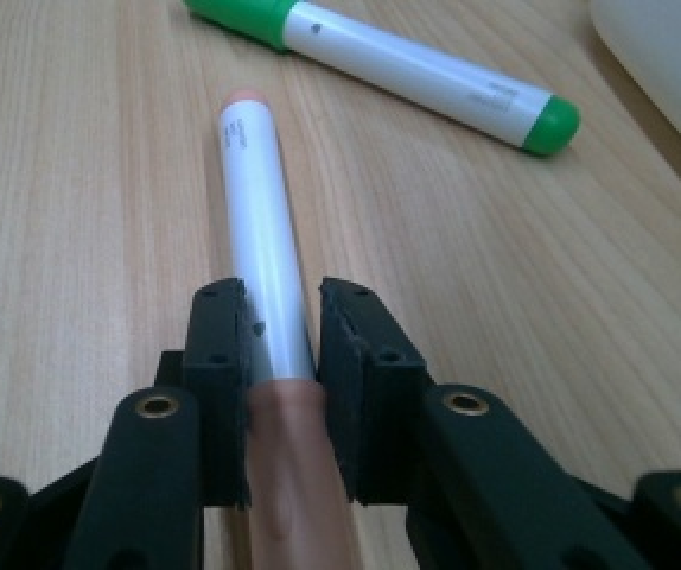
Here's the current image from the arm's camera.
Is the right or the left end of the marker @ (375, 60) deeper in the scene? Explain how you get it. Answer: Ends: right (579, 126); left (186, 0)
Axis, left to right (right, down, forward): [0.85, 0.46, -0.25]
Result: The left end.
